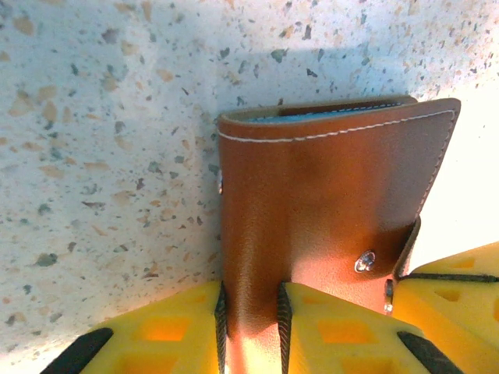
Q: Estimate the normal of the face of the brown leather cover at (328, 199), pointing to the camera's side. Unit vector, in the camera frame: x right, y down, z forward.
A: (0.47, 0.44, -0.77)
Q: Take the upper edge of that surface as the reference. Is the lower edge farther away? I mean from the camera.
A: Yes
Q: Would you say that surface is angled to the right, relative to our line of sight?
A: Yes
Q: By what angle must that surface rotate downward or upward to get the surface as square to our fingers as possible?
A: Turn it 3° upward
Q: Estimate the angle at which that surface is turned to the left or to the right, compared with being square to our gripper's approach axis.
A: 29° to the right
